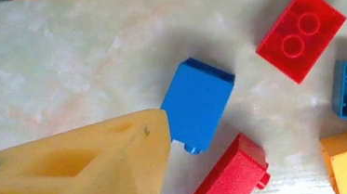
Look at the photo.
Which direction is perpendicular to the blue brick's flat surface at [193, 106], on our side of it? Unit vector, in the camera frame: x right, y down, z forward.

x=-0.19, y=0.20, z=-0.96

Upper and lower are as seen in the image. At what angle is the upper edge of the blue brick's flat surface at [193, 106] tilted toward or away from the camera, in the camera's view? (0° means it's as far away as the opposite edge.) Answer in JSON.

{"direction": "toward", "degrees": 13}

